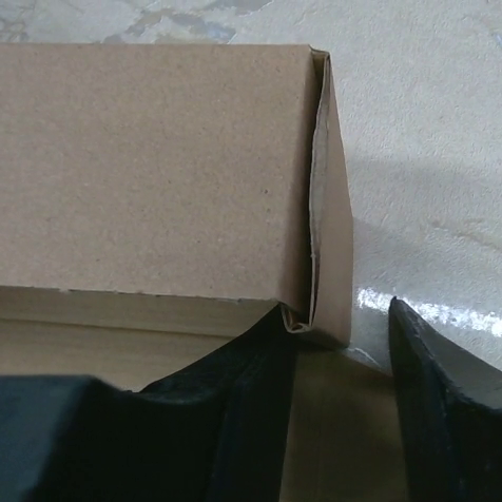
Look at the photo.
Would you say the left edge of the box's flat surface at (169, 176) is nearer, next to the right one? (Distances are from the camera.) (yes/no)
No
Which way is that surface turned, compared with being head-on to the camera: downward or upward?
Up
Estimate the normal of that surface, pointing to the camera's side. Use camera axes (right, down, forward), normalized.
(-0.19, -0.25, -0.95)
